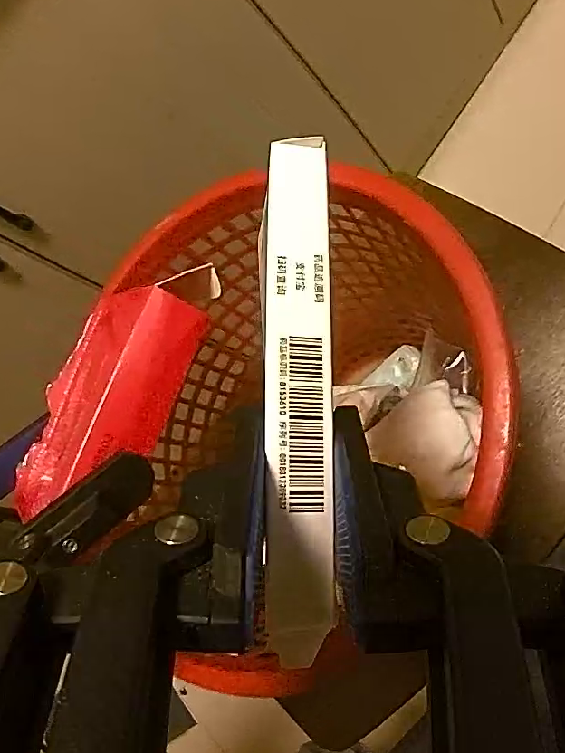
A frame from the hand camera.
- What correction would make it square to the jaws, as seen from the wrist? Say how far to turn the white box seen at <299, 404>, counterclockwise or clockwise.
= turn it CW by 1°
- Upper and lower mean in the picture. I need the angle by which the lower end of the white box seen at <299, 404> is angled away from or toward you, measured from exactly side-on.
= toward by 15°
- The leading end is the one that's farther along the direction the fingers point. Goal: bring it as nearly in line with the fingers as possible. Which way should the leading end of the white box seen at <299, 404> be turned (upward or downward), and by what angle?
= turn it down by 50°
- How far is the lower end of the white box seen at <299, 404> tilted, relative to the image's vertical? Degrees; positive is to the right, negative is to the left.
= 1
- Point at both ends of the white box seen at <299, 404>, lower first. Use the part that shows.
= <301, 667> and <295, 138>
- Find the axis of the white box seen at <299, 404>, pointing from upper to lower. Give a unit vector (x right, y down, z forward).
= x=0.00, y=0.97, z=-0.26
